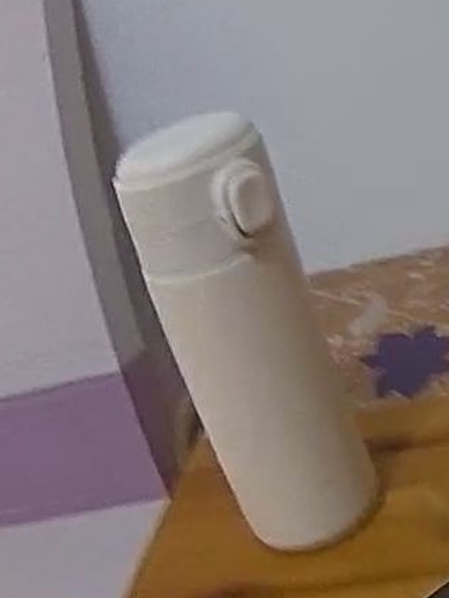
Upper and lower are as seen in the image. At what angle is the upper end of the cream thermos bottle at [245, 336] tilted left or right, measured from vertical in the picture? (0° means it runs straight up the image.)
21° left
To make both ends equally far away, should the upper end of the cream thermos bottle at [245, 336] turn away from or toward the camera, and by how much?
turn it 22° away from the camera
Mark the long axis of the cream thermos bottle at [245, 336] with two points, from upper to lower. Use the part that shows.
[175, 123] and [332, 543]
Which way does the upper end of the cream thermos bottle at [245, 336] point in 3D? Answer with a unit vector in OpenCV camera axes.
x=-0.34, y=-0.88, z=-0.33
